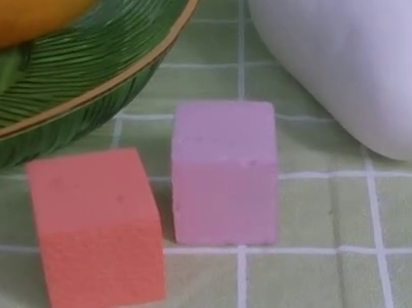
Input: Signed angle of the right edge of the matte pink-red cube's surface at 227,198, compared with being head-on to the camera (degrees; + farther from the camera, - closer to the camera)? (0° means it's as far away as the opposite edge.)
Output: 1
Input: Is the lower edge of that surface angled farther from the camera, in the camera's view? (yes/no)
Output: yes
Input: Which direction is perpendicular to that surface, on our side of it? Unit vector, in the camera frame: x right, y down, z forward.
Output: [-0.01, 0.59, -0.81]
